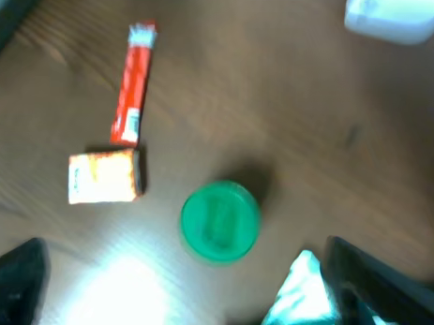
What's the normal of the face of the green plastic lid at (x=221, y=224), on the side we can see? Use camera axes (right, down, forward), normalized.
[-0.05, -0.17, -0.98]
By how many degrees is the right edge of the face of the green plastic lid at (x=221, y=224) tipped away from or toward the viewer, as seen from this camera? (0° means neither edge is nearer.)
Toward the viewer by 2 deg.
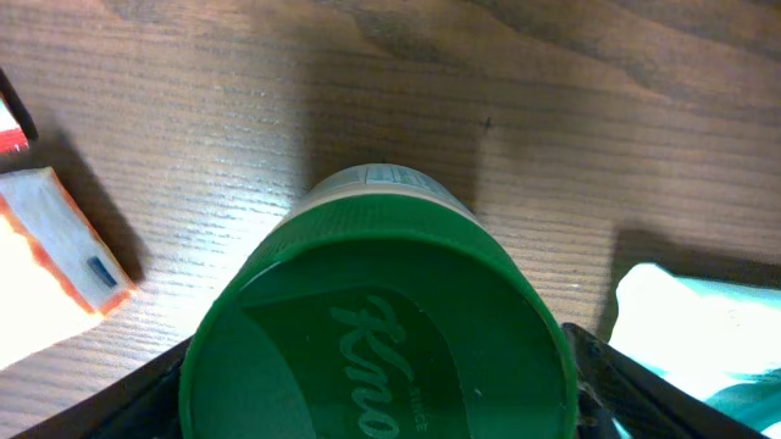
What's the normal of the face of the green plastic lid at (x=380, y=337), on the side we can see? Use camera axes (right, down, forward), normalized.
[0.02, 0.25, -0.97]
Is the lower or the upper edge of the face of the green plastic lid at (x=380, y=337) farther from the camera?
The lower edge.
